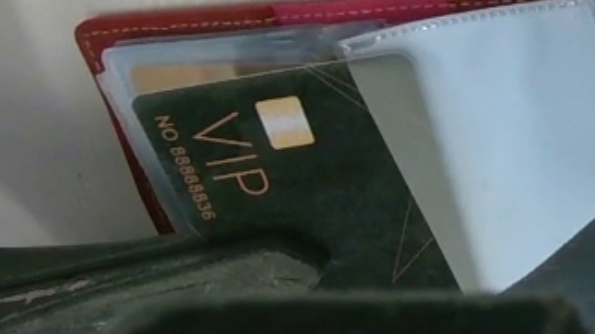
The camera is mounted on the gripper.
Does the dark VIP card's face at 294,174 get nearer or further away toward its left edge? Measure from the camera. Further away.
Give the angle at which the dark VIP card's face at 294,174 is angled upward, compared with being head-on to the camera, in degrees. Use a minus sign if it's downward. -29
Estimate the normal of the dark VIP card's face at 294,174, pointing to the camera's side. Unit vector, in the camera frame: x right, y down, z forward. (-0.43, 0.43, -0.79)
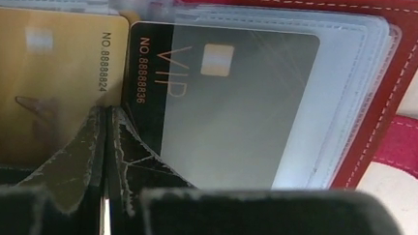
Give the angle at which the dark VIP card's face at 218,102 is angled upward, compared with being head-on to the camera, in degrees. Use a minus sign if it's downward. -38
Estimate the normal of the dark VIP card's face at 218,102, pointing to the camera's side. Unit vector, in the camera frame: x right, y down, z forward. (0.07, 0.65, -0.76)
